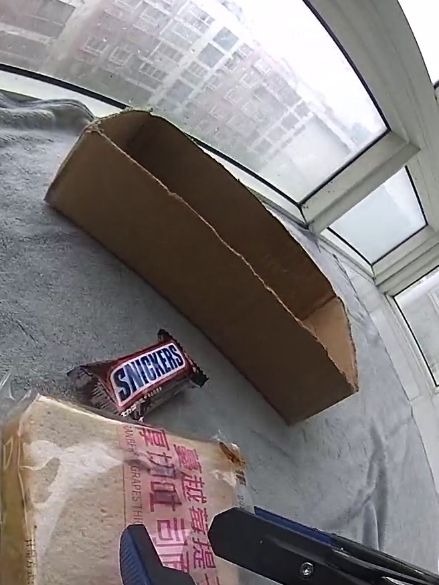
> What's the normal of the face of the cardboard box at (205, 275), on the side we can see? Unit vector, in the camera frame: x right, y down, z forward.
[-0.20, 0.50, -0.84]
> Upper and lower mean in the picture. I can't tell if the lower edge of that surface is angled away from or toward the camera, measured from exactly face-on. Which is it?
away from the camera
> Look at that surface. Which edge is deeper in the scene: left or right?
the left edge
